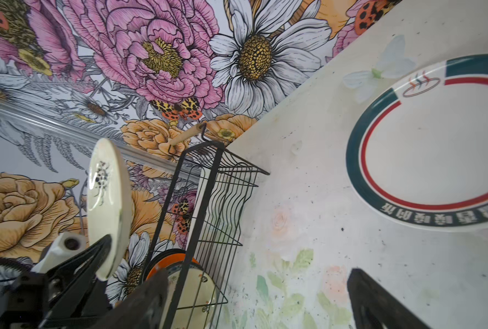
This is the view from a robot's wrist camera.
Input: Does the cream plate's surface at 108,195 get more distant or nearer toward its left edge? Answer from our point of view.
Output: more distant
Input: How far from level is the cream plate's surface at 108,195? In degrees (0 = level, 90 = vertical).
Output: 28 deg
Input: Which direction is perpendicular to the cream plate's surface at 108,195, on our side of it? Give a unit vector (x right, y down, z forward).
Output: x=-0.62, y=-0.01, z=-0.78
